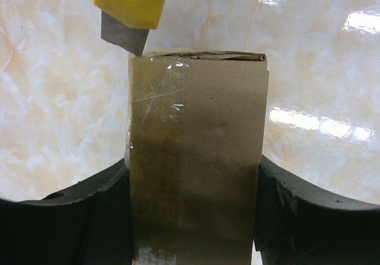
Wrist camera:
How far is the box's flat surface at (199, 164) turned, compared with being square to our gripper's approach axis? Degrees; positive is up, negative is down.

41

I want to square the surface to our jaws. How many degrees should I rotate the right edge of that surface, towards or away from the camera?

0°

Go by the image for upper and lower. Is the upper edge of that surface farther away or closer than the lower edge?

closer

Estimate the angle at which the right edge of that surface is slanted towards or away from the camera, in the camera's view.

0°

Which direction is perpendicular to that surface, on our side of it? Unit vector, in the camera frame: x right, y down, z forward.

[-0.03, 0.19, -0.98]

